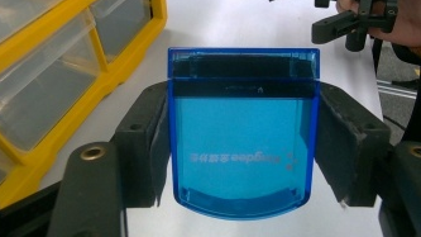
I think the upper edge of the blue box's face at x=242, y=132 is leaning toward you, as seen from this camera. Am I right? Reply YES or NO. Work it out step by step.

Normal (right, down, forward): (0.01, 0.13, -0.99)
Result: YES

